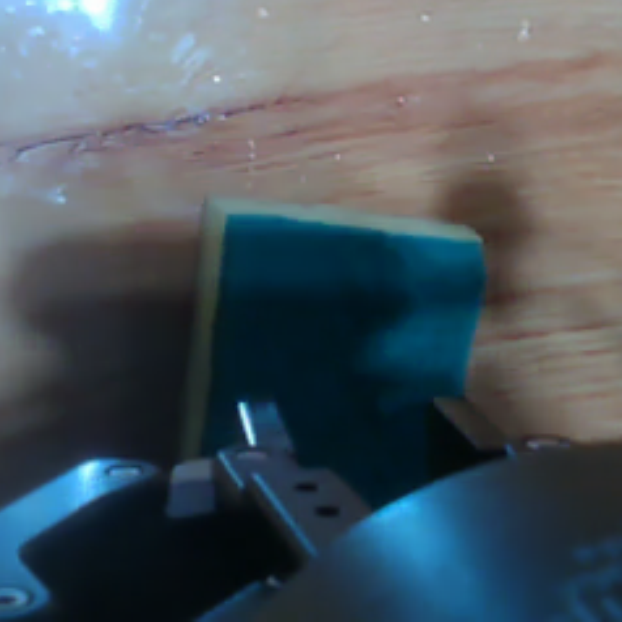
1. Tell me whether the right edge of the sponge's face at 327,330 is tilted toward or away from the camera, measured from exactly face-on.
away
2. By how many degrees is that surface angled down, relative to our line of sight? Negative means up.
17
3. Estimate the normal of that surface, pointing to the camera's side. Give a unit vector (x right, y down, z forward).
[0.20, 0.27, -0.94]
